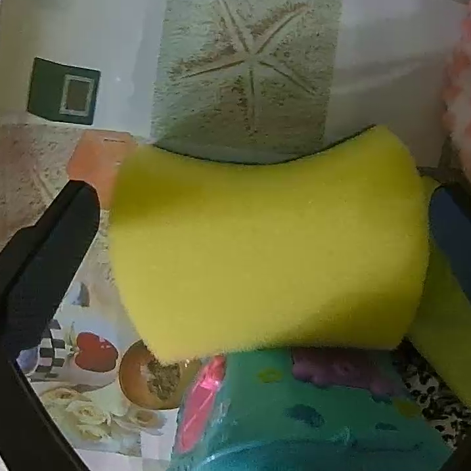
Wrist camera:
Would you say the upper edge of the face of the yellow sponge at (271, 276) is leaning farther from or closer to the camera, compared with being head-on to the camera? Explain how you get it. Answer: Normal (right, down, forward): [0.08, 0.50, -0.86]
Result: Closer
